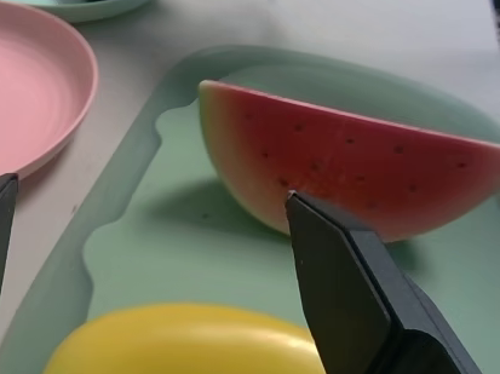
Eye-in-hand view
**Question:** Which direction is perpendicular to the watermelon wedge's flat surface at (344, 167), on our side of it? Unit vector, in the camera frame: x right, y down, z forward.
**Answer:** (-0.04, 0.41, -0.91)

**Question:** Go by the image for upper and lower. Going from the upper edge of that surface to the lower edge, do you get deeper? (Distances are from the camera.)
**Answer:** yes

